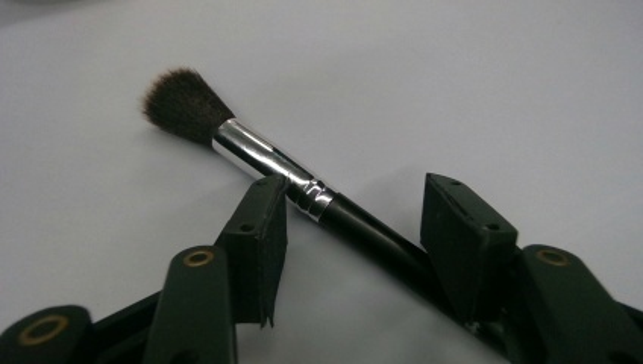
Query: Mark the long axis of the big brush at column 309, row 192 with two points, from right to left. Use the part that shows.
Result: column 459, row 301 and column 156, row 80
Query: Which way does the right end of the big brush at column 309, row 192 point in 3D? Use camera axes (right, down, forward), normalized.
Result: (0.80, 0.57, -0.19)
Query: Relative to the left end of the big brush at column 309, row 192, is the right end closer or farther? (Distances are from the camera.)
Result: Closer
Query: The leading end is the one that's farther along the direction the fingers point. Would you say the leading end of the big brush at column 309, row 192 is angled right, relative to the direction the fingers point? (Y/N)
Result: N
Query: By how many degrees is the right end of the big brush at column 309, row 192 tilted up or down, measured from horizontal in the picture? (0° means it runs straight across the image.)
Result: Down by 36°
